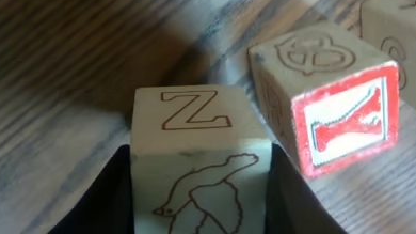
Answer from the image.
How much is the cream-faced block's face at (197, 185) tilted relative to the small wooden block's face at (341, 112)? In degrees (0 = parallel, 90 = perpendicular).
8 deg
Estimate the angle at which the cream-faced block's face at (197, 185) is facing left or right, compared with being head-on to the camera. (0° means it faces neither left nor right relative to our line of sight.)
7 deg right
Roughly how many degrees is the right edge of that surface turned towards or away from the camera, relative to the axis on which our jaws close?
5 deg away from the camera
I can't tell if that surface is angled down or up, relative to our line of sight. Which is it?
down
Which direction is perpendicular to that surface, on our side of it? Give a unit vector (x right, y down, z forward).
(0.12, 0.49, -0.86)
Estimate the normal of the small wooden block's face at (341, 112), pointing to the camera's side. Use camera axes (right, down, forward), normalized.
(0.22, 0.55, -0.80)
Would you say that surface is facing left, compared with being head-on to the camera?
no
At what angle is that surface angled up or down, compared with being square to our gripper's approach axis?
4 deg up
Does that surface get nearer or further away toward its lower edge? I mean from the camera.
further away
